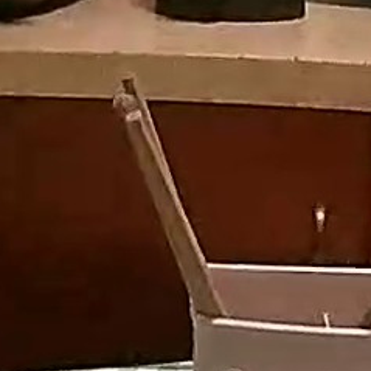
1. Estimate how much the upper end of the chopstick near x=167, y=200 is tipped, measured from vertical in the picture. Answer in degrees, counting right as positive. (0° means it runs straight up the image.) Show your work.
Ends: upper x=121, y=80; lower x=212, y=320
Result: -21
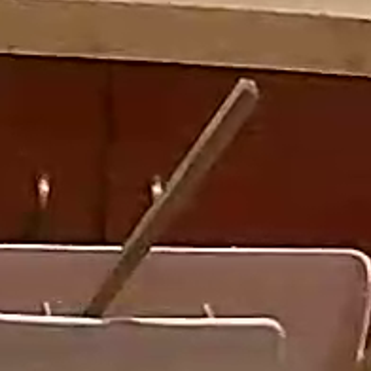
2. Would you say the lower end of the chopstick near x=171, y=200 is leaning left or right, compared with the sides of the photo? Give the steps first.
Ends: lower x=85, y=318; upper x=255, y=82
Result: Left
